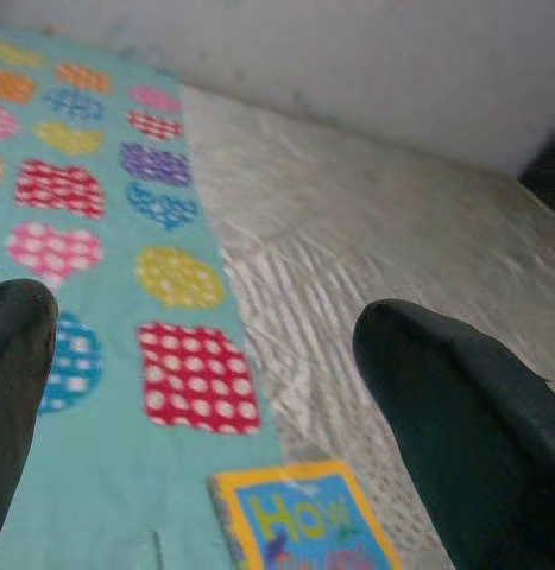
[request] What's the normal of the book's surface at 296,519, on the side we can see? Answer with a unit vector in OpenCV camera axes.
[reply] [0.46, -0.72, -0.52]
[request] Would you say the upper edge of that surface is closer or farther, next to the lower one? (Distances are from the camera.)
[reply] Farther.
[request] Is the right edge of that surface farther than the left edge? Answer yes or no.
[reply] Yes.
